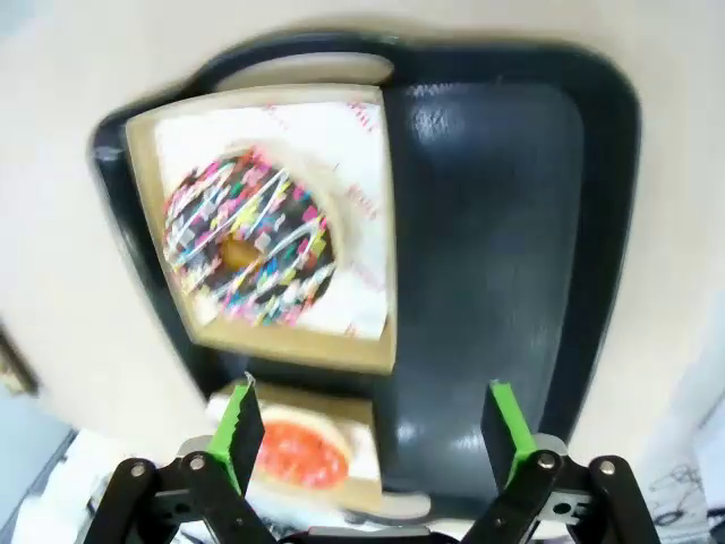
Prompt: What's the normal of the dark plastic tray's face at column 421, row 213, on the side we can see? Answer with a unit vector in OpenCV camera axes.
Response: (-0.22, 0.56, -0.80)

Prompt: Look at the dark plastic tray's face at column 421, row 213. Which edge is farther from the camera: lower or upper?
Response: Lower

